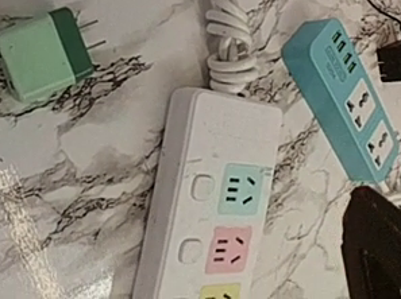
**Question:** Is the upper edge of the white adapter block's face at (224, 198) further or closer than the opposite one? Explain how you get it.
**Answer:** Normal (right, down, forward): (0.57, 0.12, -0.82)
Result: closer

